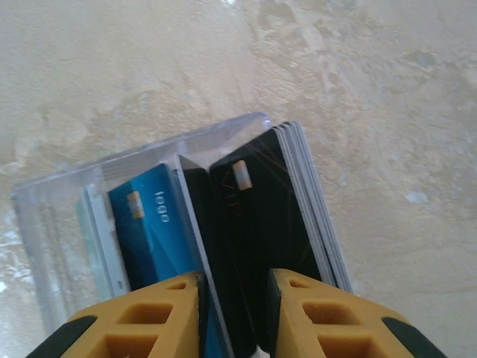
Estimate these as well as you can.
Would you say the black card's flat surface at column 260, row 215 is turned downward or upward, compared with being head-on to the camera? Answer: downward
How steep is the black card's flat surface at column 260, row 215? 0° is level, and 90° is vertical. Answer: 51°
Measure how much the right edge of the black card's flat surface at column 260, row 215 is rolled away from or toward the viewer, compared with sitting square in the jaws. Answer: toward the viewer by 39°
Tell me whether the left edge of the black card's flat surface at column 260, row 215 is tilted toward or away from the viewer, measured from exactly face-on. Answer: away from the viewer
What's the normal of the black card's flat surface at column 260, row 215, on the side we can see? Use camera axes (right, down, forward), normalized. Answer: x=-0.64, y=0.09, z=-0.77
